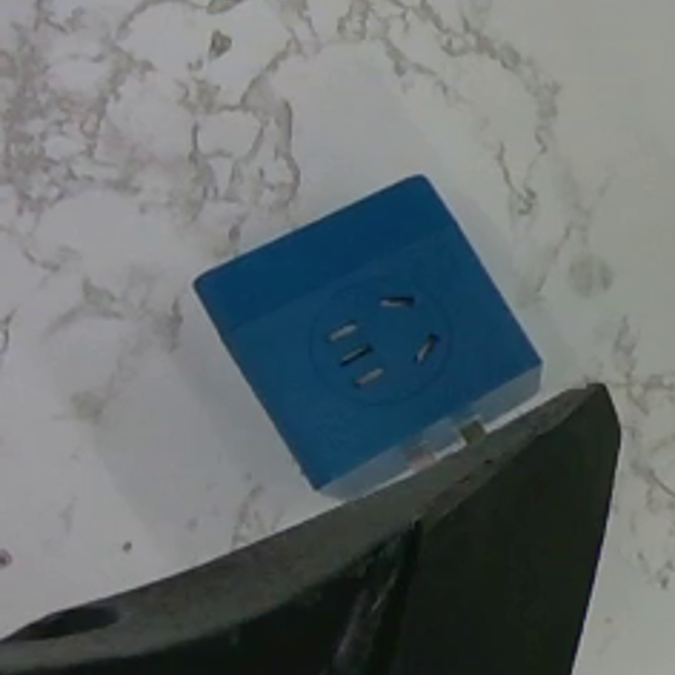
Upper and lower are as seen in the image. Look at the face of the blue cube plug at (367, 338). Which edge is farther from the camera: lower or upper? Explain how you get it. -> Normal (right, down, forward): (-0.14, -0.18, -0.97)
Result: upper
